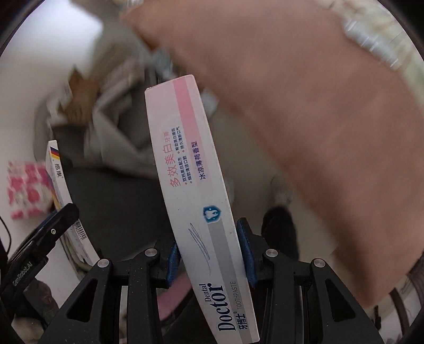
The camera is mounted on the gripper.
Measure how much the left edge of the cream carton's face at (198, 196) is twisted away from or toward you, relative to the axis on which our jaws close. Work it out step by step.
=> Normal (right, down, forward): x=-0.12, y=-0.02, z=-0.99
Line between the fingertips: x=1.00, y=0.00, z=0.01
Result: Away by 7°.
